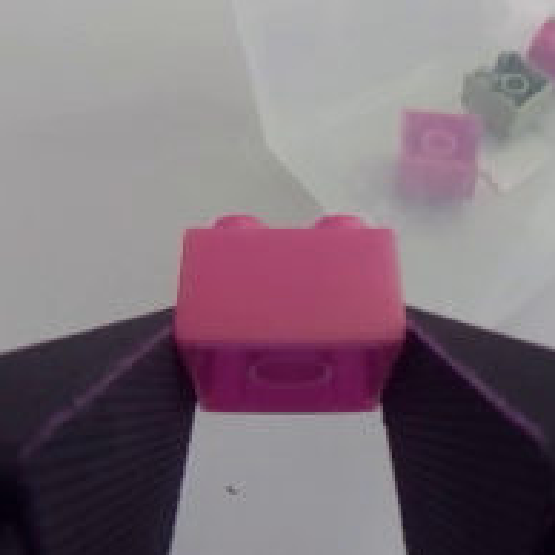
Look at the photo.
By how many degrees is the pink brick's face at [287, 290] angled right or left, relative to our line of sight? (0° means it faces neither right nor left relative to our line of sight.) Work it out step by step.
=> Normal (right, down, forward): (-0.04, -0.43, -0.90)
Result: Left by 2°.
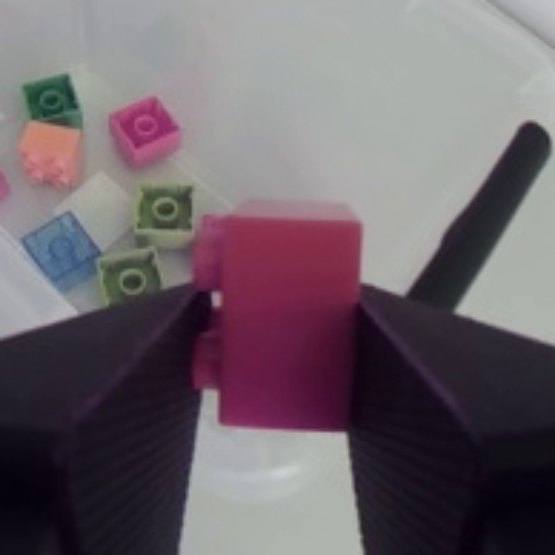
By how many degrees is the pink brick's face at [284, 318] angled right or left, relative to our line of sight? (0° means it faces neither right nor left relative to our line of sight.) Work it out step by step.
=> Normal (right, down, forward): (-0.02, 0.22, -0.98)
Result: 0°.
